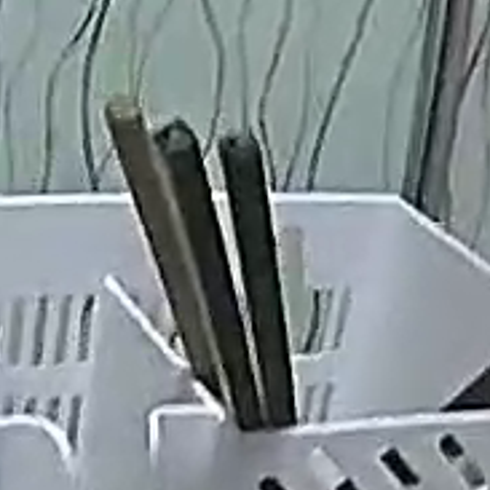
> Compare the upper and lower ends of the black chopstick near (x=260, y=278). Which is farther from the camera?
lower
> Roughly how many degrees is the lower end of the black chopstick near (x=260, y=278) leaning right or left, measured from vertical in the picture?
right by 8°
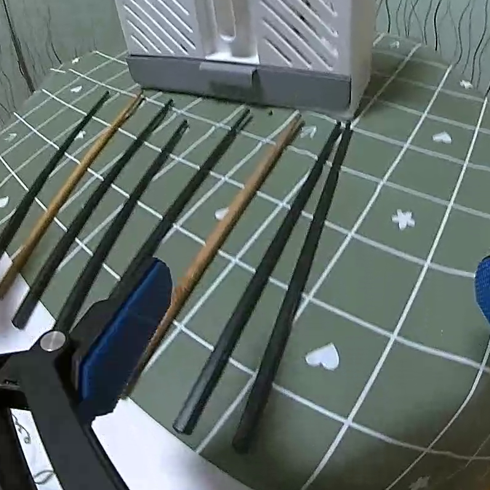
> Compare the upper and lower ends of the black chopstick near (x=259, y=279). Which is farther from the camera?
upper
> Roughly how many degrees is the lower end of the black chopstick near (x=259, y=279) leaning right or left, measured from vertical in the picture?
left by 28°
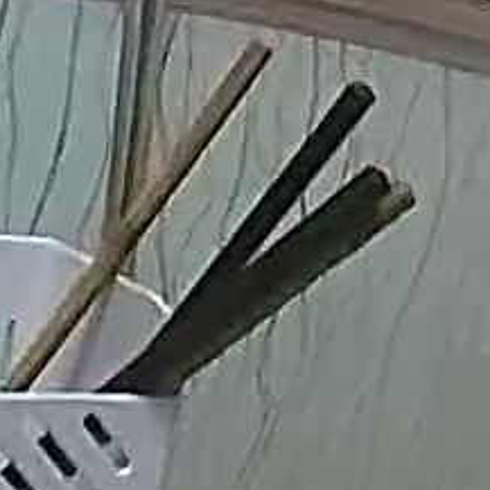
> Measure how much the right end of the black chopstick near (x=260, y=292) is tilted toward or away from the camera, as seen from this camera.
toward by 18°
